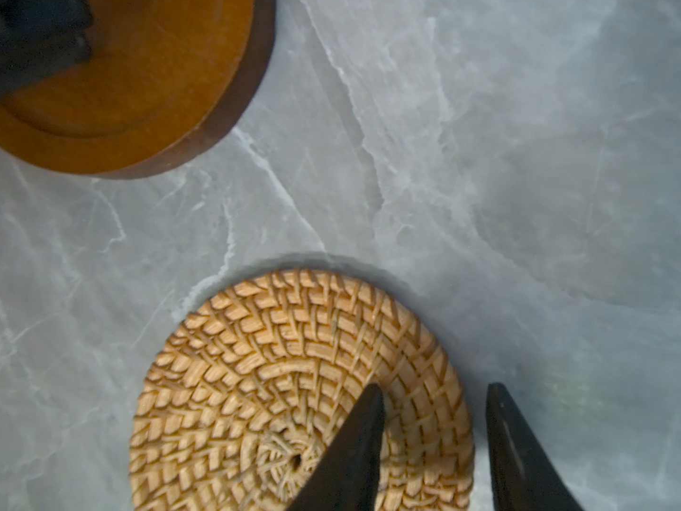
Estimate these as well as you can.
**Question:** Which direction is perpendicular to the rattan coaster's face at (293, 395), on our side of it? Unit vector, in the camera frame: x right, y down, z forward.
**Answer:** x=-0.34, y=0.06, z=-0.94

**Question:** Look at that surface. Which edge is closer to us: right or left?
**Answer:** The right edge.

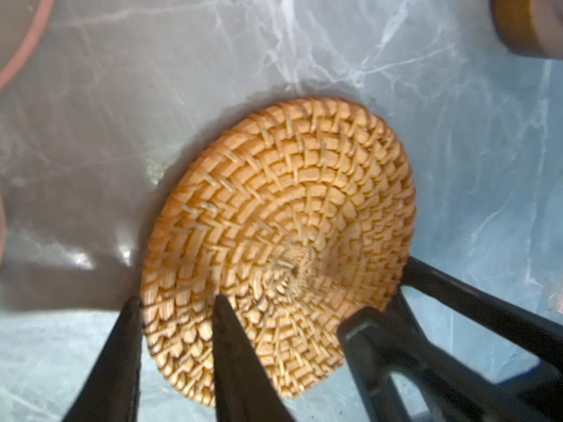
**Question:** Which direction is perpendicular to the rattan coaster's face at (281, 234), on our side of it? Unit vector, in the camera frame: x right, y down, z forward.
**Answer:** x=0.58, y=0.42, z=-0.70

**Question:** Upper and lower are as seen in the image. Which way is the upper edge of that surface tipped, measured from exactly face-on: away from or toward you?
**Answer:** Toward me.

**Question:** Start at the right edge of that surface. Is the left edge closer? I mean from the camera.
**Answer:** Yes.

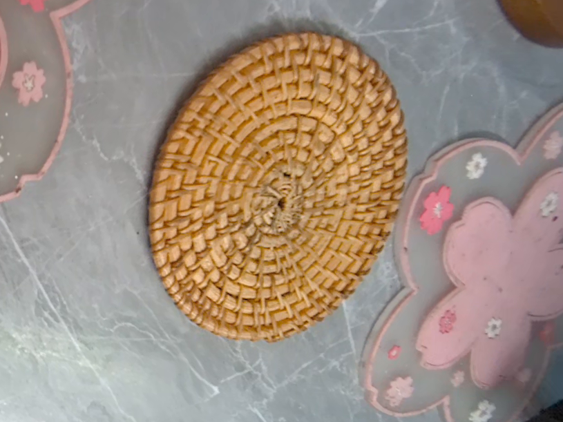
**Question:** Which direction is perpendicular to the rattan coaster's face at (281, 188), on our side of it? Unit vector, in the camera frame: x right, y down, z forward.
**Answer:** x=0.67, y=0.20, z=-0.71

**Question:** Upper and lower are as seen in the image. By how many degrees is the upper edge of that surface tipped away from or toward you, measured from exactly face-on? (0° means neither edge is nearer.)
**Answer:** Toward me by 13 degrees.

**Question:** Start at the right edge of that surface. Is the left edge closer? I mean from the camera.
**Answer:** Yes.

